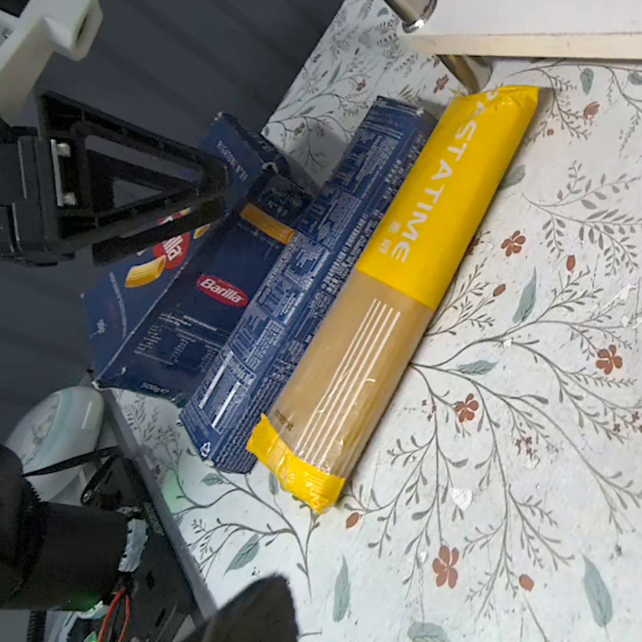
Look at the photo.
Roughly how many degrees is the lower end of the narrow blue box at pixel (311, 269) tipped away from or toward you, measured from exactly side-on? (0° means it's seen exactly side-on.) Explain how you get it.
Ends: lower (196, 459); upper (413, 103)
Axis, upper to lower (right, down, forward): [-0.50, 0.86, 0.14]
Result: away by 5°
